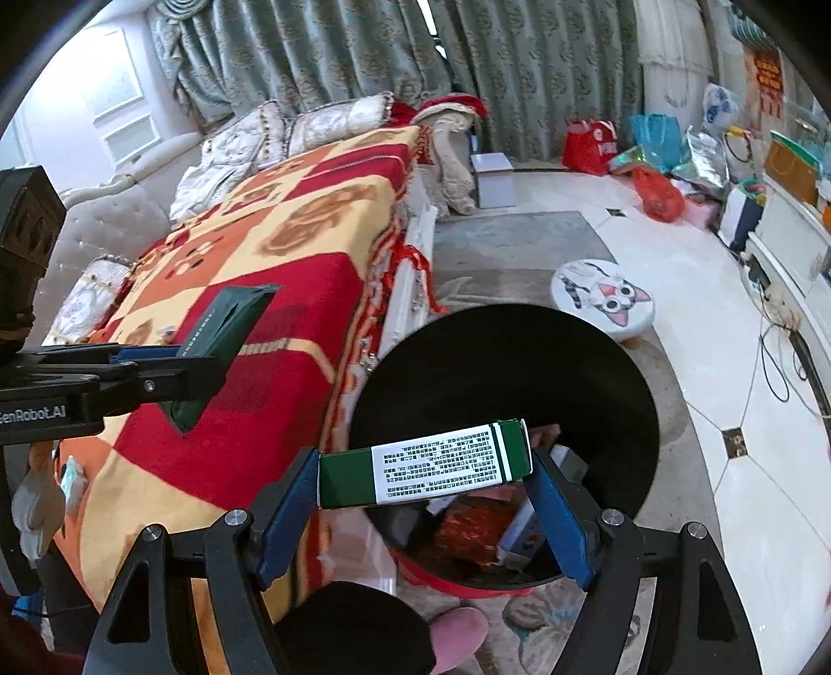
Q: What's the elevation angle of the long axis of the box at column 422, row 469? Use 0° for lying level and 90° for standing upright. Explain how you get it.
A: Ends: left column 314, row 489; right column 529, row 441
Axis, right to left (right, down, forward): x=-0.97, y=0.25, z=0.04
Up: x=-0.21, y=-0.67, z=-0.71
Result: 1 degree
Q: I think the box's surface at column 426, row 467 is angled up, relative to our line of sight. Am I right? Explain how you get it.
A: Normal (right, down, forward): x=-0.17, y=-0.54, z=-0.83
Result: yes
